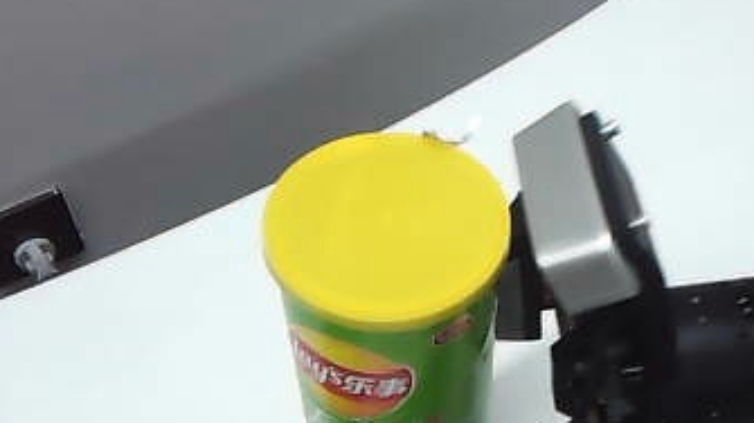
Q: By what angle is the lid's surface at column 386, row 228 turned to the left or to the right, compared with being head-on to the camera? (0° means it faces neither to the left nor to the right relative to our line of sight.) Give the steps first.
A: Normal (right, down, forward): (-0.06, -0.65, -0.76)
Result: 4° to the left
